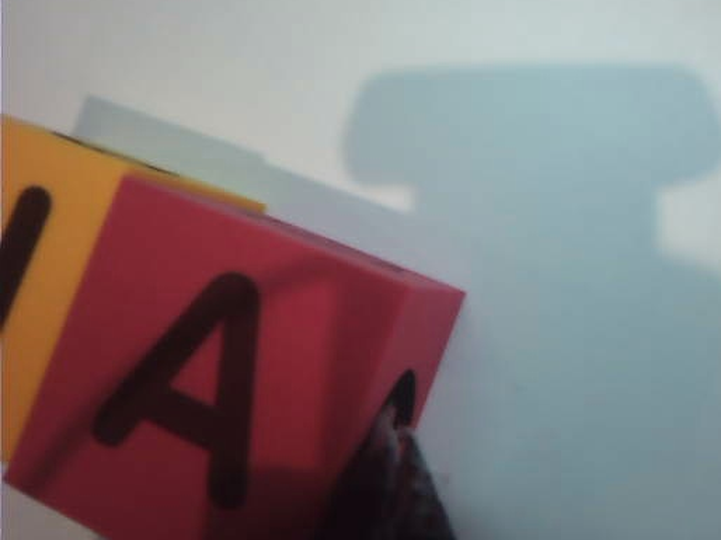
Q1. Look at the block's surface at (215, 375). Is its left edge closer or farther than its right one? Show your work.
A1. Normal (right, down, forward): x=-0.32, y=-0.06, z=-0.95
Result: Farther.

